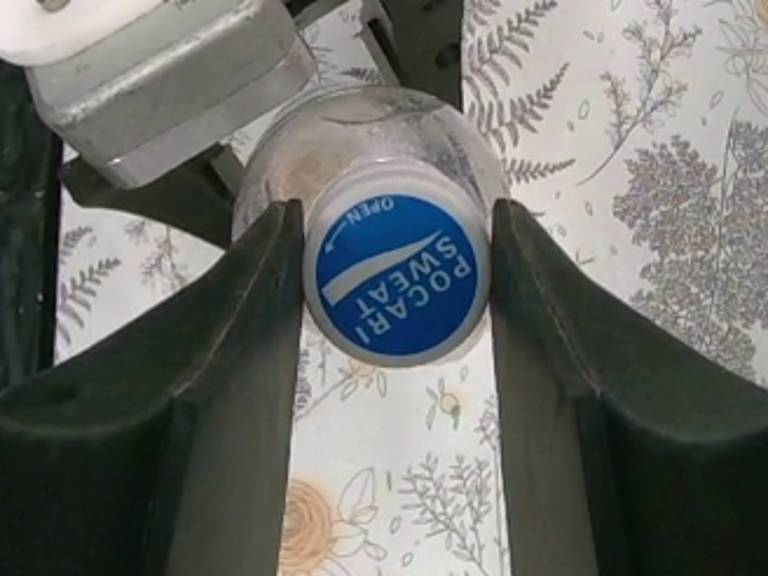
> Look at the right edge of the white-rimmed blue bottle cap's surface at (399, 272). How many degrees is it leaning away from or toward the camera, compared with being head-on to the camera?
away by 3°
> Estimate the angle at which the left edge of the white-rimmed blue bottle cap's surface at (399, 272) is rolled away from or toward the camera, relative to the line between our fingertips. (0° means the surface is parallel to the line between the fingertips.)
toward by 4°
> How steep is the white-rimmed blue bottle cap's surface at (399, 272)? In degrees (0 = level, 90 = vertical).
14°
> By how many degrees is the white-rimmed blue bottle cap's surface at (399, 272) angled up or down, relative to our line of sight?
down by 17°
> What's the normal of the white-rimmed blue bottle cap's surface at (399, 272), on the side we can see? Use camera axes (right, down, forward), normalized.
(0.04, 0.31, -0.95)
